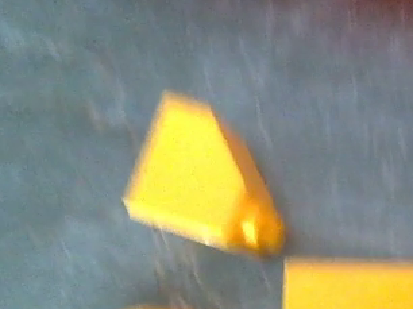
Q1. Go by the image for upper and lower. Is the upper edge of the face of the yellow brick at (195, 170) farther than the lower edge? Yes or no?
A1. Yes.

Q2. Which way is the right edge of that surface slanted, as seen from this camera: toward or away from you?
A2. Toward.

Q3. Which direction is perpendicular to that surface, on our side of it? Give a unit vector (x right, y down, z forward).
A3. x=-0.37, y=-0.29, z=-0.88

